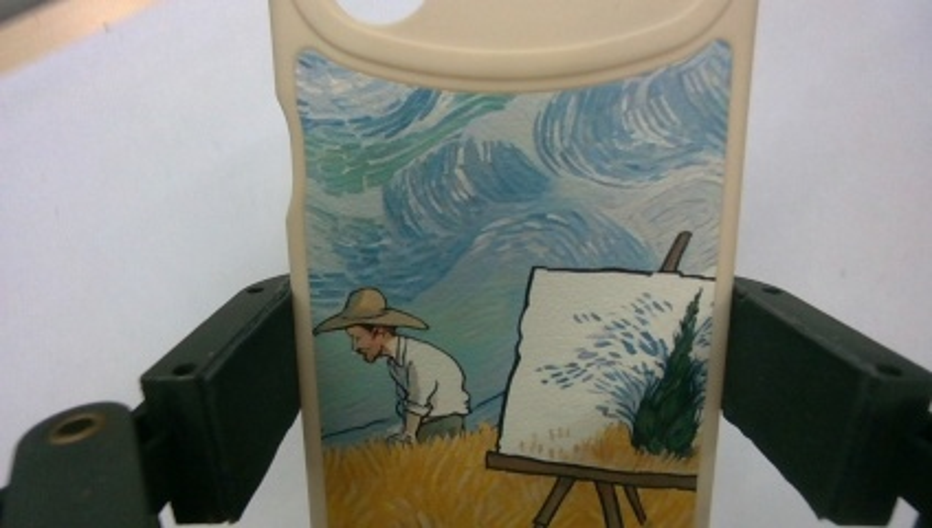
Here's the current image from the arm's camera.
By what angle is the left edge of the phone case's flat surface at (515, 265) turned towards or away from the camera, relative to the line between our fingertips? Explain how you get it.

Normal (right, down, forward): [-0.01, 0.18, -0.98]
Line between the fingertips: [1.00, 0.00, 0.00]
Result: away by 1 deg

